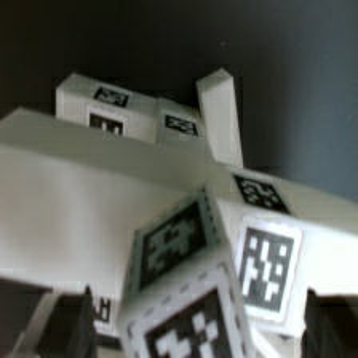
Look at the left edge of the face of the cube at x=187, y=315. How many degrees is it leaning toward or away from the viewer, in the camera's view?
Toward the viewer by 4 deg.
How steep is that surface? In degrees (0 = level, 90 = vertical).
4 deg.
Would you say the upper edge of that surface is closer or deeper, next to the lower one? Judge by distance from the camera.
Closer.
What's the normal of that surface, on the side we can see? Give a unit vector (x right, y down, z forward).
(0.02, 0.28, -0.96)
